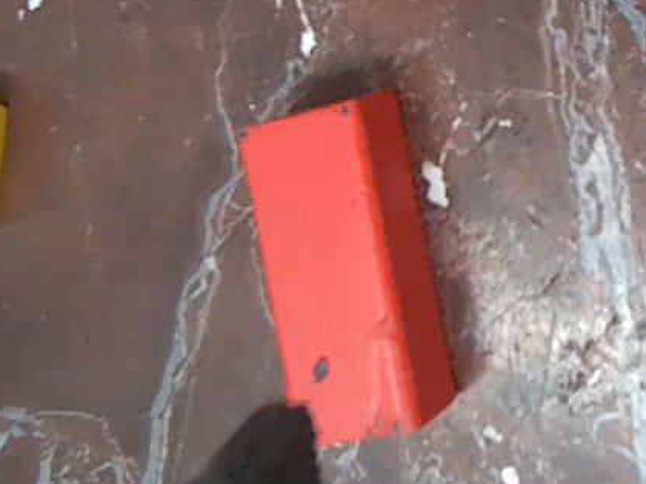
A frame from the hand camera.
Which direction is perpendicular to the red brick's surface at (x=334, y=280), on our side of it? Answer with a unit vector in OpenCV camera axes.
[-0.59, 0.26, -0.77]

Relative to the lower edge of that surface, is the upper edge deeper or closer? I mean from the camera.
Closer

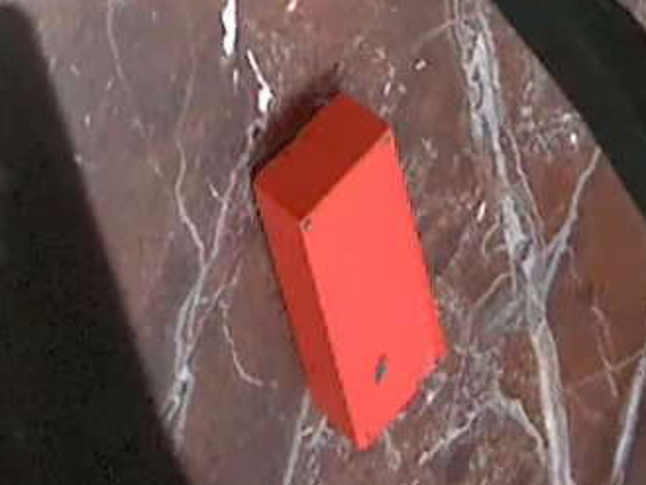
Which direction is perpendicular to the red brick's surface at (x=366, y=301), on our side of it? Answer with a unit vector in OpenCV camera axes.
[0.66, 0.49, -0.57]

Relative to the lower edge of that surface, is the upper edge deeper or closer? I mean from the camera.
Closer

